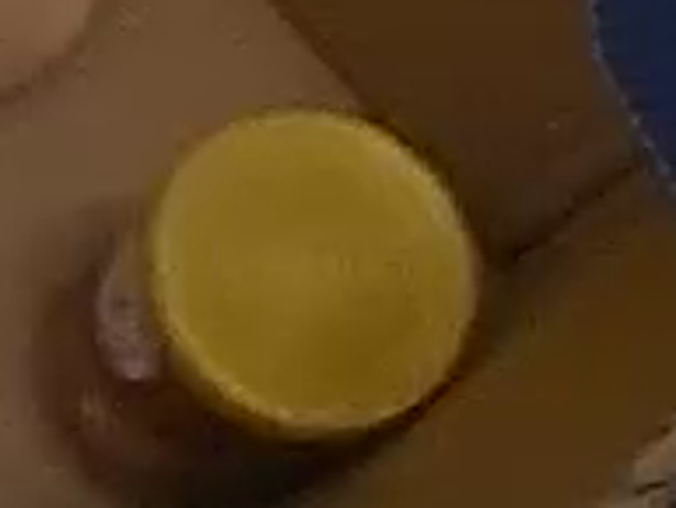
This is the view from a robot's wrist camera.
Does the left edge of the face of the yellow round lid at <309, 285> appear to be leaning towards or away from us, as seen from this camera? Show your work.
Normal (right, down, forward): (0.38, -0.30, -0.87)
Result: towards
